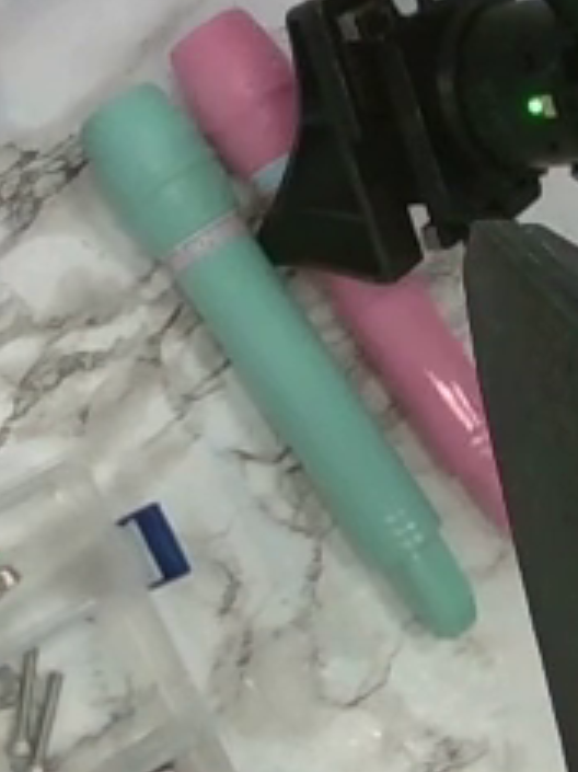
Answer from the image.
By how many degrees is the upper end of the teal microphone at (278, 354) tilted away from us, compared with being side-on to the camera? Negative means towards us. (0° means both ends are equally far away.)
-5
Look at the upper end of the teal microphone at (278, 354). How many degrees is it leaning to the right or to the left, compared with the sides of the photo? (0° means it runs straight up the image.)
Left by 35 degrees.
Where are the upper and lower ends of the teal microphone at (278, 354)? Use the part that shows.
(103, 106) and (469, 626)
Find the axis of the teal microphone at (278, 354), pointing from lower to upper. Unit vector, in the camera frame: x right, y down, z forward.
x=-0.58, y=-0.81, z=-0.10
